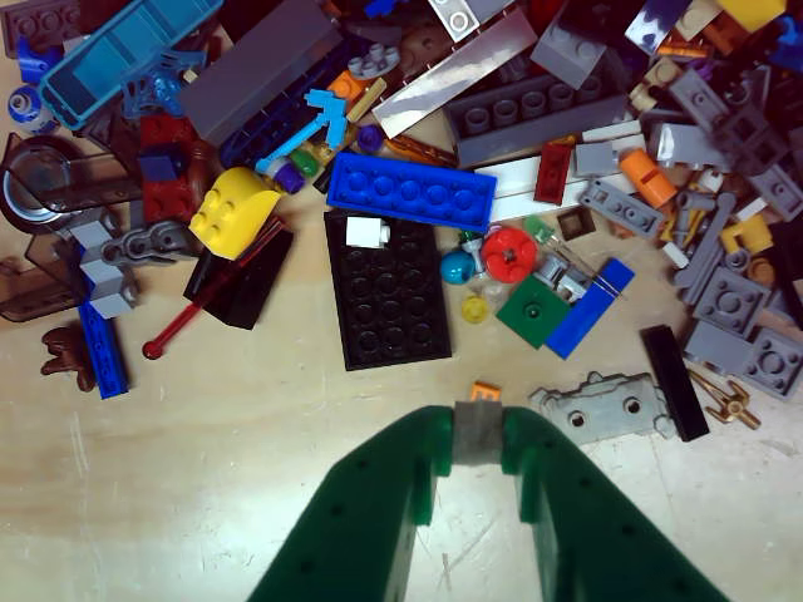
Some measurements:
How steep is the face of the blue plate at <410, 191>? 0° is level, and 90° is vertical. 4 degrees
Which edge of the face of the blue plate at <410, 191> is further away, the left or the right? left
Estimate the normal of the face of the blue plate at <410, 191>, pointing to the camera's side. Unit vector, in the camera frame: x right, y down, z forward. x=-0.18, y=-0.01, z=-0.98
